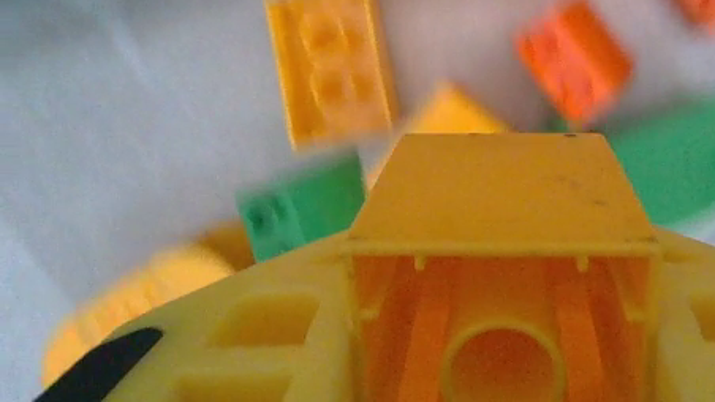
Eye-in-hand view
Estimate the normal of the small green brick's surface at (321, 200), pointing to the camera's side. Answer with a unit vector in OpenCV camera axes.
[0.54, -0.10, -0.83]

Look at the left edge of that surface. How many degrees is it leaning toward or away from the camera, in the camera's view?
30° toward the camera

